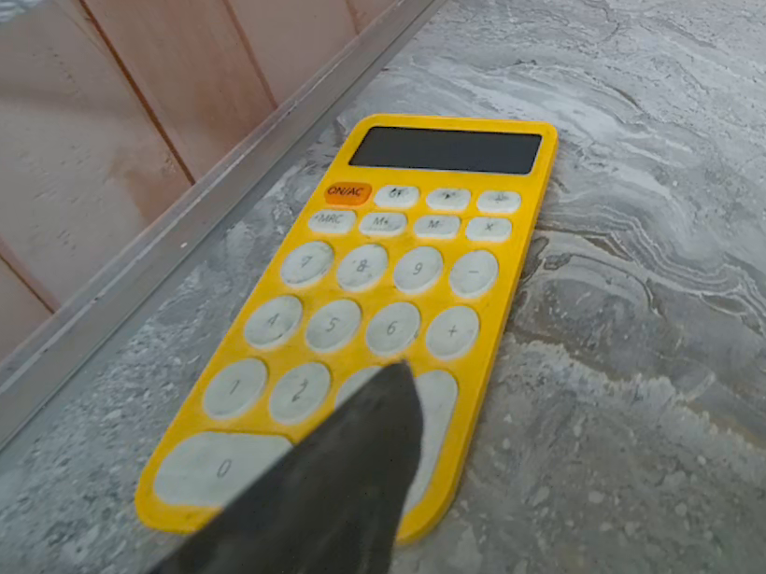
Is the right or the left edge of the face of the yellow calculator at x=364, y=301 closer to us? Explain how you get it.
Normal (right, down, forward): x=-0.33, y=-0.53, z=-0.78
Result: right
